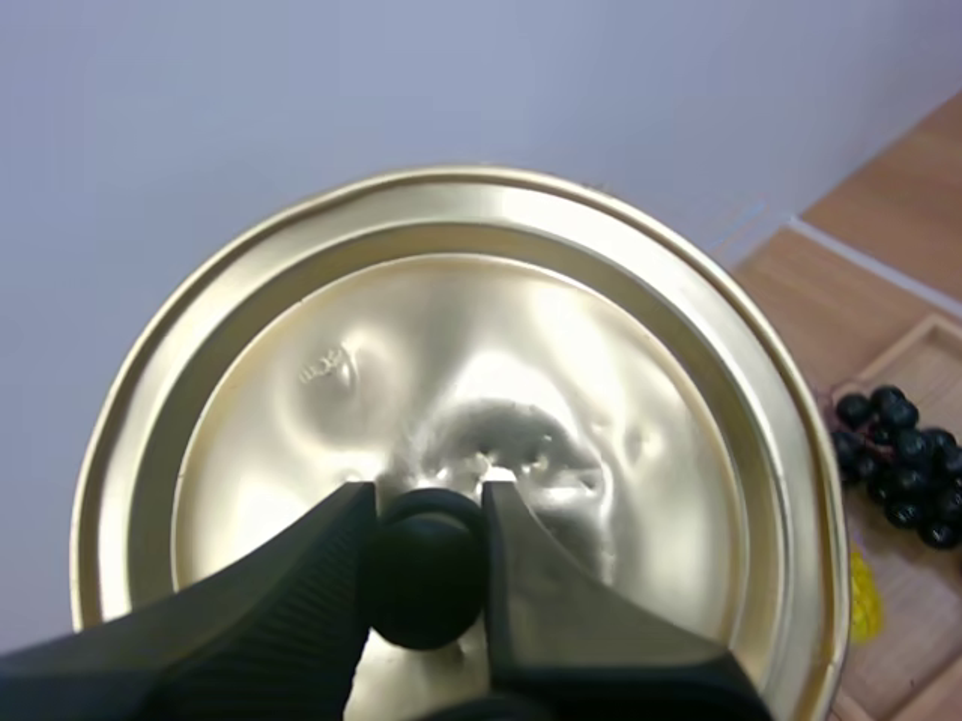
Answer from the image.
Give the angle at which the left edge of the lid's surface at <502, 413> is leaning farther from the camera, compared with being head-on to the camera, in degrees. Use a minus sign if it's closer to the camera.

4

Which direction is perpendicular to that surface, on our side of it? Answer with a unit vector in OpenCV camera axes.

x=-0.11, y=-0.08, z=-0.99

